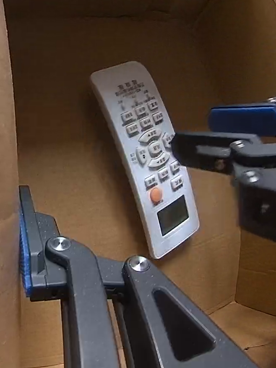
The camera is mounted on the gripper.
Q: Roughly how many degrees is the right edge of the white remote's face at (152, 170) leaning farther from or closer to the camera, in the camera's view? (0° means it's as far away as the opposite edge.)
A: farther from the camera by 34°
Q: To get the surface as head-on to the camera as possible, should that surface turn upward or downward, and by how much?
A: 0°
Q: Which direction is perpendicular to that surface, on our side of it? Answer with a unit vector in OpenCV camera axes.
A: (0.51, 0.05, -0.86)
